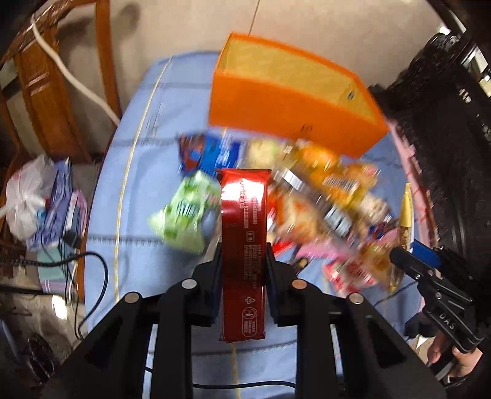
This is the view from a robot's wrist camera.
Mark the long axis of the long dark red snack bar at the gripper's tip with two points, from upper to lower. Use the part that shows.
<242, 168> and <244, 342>
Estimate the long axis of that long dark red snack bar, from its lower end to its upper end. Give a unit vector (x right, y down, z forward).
x=-0.01, y=-1.00, z=0.06
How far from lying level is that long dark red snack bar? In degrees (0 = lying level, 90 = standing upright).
17°.
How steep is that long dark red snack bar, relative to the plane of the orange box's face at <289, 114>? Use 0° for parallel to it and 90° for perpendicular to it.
71°.
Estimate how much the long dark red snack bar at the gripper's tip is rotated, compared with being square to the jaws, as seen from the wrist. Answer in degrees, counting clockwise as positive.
-1
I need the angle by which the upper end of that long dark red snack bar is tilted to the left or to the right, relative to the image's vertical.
0°.
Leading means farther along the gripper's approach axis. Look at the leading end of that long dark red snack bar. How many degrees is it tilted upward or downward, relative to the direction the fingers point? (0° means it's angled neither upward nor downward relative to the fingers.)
72° upward.
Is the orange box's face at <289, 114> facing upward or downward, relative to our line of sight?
Downward.
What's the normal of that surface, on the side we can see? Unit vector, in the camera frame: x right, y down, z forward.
x=-0.06, y=0.93, z=-0.37
